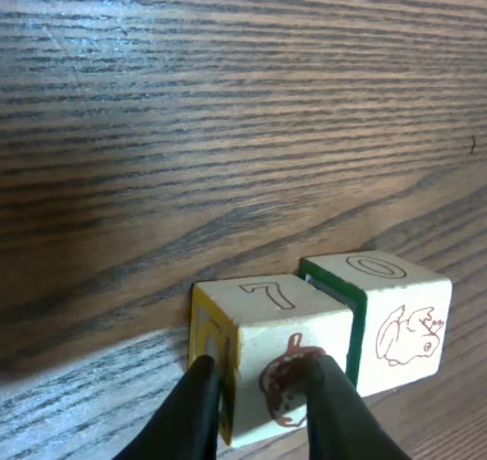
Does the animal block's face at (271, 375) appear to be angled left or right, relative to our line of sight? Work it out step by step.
Normal (right, down, forward): (0.40, 0.15, -0.90)
Result: Right.
